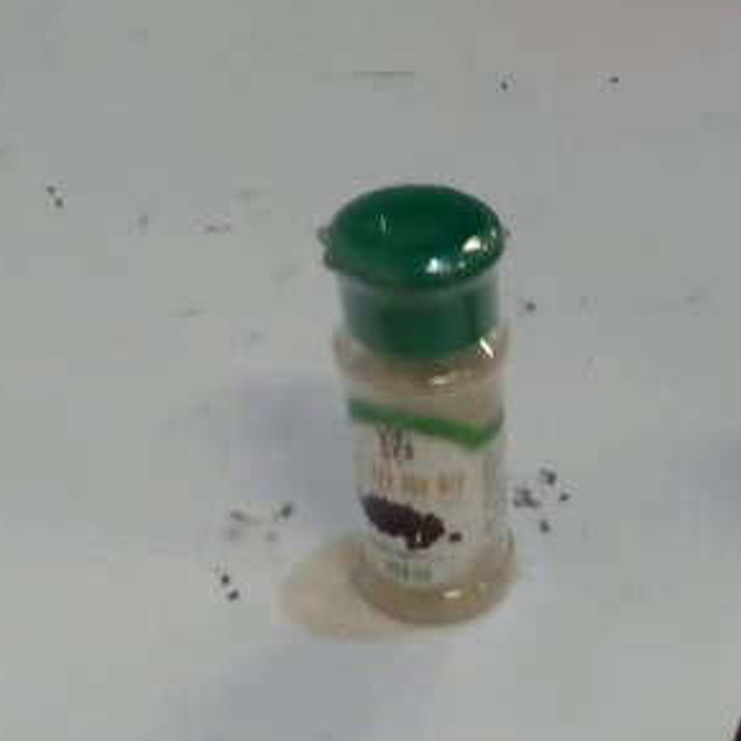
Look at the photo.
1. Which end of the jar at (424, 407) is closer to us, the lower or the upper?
Upper.
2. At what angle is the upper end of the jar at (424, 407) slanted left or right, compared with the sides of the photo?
Left by 3 deg.
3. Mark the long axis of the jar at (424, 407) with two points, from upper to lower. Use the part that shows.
(413, 187) and (433, 622)
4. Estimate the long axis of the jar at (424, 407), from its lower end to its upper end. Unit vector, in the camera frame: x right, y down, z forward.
[-0.05, -0.82, -0.57]
